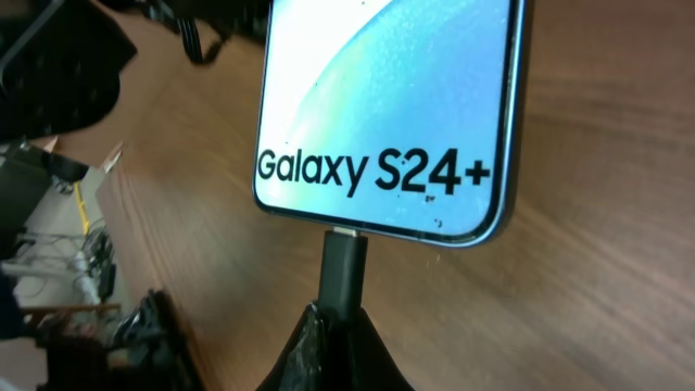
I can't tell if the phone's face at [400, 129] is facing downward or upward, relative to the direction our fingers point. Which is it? Up
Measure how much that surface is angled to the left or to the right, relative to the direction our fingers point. 37 degrees left
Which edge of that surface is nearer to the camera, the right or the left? Right
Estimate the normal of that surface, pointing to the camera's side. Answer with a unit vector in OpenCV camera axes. [-0.55, -0.05, -0.83]
